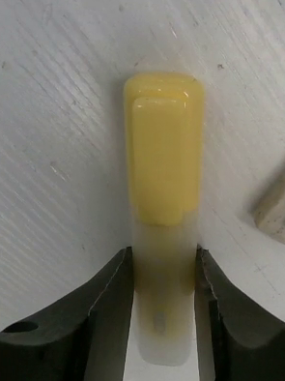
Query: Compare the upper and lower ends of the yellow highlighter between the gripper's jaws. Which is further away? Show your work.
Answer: Ends: lower <165, 365>; upper <161, 72>
Axis, upper to lower (right, down, forward): x=0.04, y=0.88, z=0.47
Result: lower
